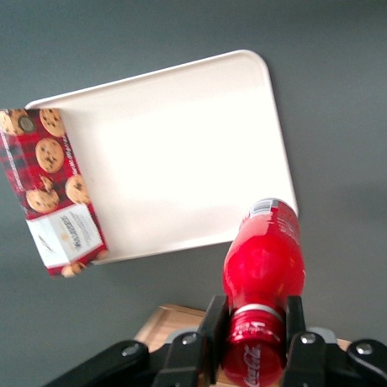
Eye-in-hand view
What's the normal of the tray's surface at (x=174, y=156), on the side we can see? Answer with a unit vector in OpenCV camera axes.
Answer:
x=-0.30, y=0.24, z=-0.92
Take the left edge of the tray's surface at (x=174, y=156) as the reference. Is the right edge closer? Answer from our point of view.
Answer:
Yes
